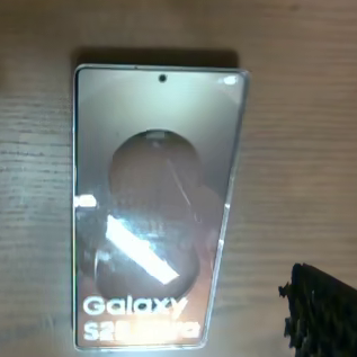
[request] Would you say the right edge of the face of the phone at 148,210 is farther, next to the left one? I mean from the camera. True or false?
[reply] true
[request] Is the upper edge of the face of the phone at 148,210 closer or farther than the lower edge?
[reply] closer
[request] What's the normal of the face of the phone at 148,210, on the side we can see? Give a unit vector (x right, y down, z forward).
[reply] x=0.26, y=0.41, z=-0.87
